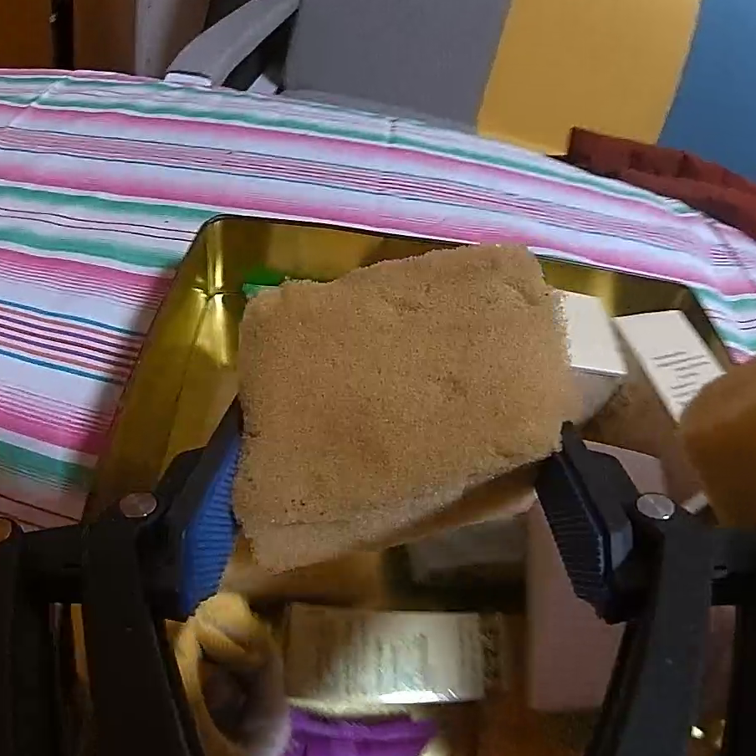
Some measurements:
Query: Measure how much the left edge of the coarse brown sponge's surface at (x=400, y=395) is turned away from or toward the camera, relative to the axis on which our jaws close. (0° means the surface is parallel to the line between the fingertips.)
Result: 0°
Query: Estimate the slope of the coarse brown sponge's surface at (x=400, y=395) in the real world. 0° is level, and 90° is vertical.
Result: 12°
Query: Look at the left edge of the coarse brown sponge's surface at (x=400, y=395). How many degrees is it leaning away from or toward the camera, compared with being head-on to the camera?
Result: 2° toward
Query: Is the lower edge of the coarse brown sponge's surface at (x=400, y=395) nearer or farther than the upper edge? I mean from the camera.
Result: nearer
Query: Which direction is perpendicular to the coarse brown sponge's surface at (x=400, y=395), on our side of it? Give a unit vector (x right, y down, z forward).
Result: [-0.01, -0.51, -0.86]
